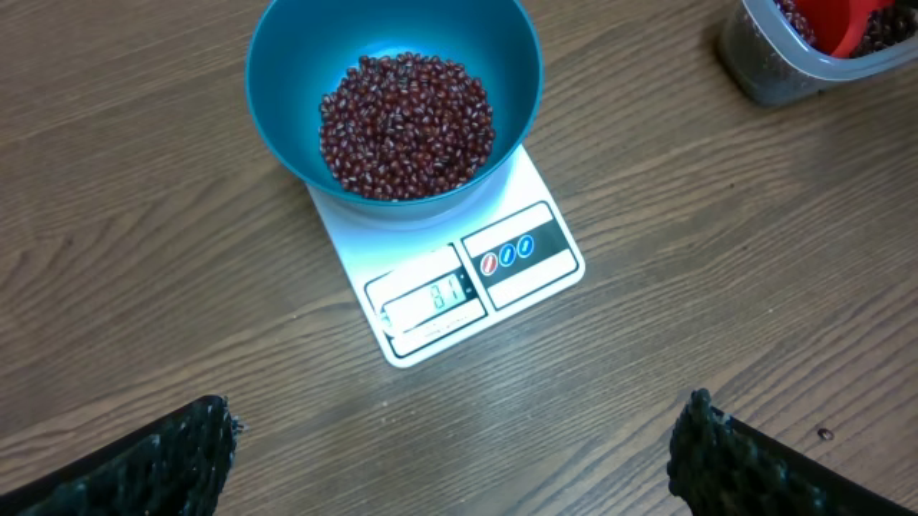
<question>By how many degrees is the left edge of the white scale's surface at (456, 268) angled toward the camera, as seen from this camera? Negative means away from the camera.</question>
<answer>4</answer>
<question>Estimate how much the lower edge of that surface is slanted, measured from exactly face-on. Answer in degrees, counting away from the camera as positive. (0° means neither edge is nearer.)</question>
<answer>-7</answer>
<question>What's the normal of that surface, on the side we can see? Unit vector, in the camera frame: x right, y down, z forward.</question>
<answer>(0.08, -0.15, -0.99)</answer>
